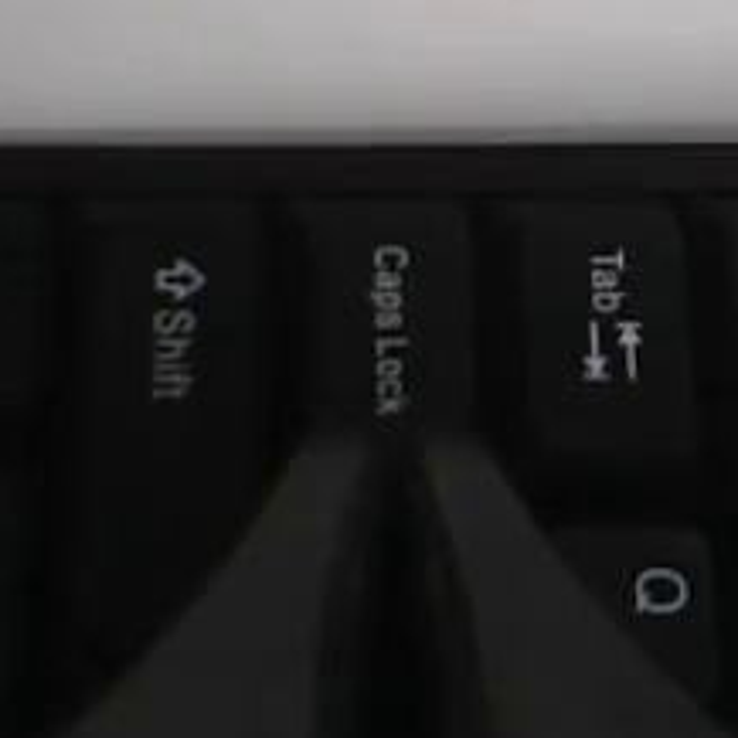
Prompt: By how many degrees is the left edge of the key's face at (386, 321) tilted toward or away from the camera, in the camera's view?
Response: 3° toward the camera

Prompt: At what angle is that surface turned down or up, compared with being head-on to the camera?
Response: 18° up

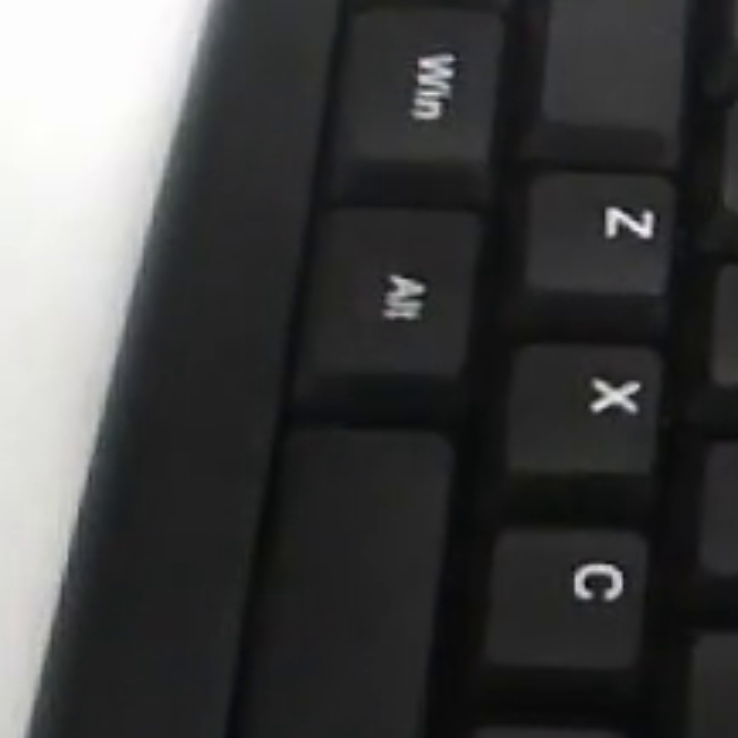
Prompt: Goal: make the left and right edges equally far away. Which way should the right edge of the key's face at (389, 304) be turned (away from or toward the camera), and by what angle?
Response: turn it 19° away from the camera

